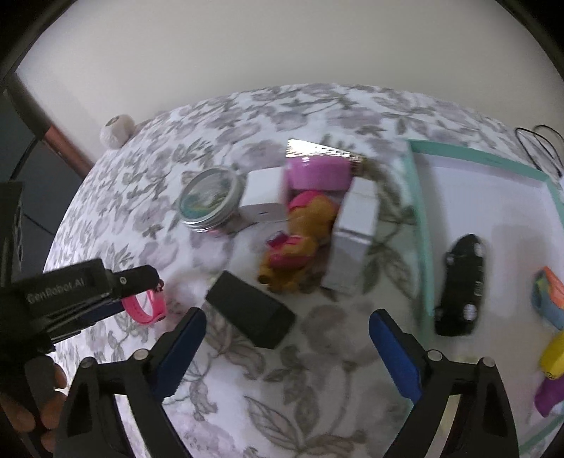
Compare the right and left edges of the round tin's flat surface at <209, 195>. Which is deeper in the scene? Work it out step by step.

Normal (right, down, forward): [-0.24, -0.47, -0.85]
Result: The left edge

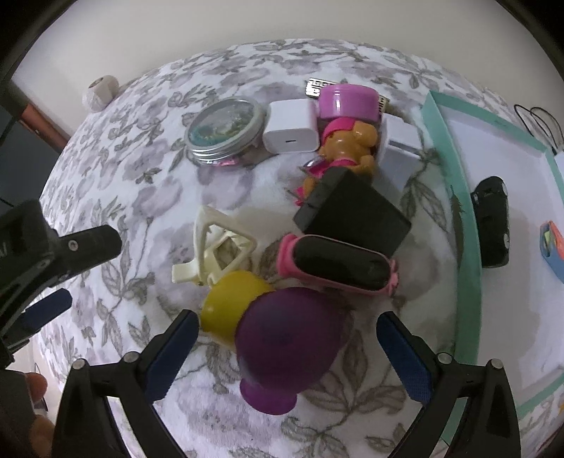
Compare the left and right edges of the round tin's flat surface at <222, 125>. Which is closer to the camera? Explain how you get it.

Normal (right, down, forward): [-0.16, -0.34, -0.93]
Result: The right edge

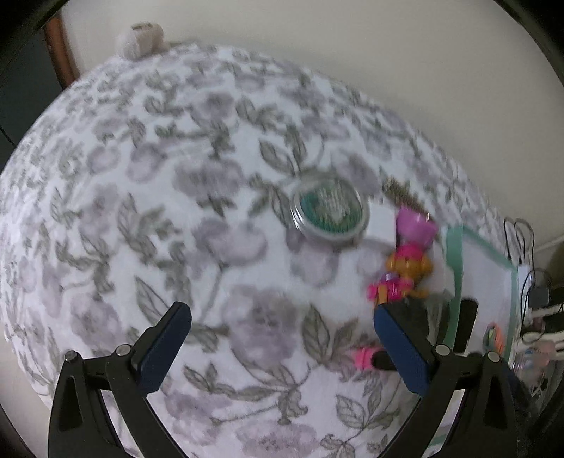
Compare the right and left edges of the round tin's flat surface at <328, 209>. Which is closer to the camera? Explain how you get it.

Normal (right, down, forward): [0.16, -0.36, -0.92]
Result: The left edge

